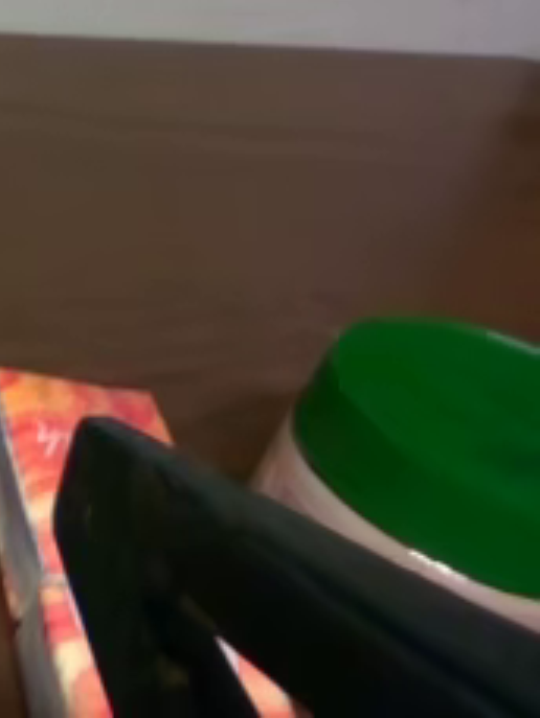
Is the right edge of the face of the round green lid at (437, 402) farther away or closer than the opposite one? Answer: Farther away
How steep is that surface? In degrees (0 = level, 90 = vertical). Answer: 6 degrees
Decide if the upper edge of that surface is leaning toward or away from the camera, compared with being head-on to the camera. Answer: Away from the camera
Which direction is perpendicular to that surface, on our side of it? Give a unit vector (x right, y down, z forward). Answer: x=0.29, y=-0.74, z=-0.61
